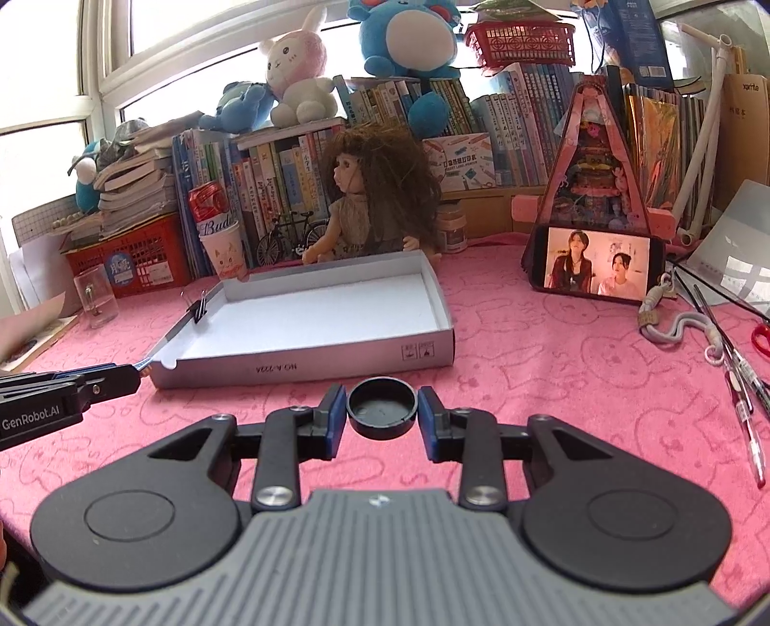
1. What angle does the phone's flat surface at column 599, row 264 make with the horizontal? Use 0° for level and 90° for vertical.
64°
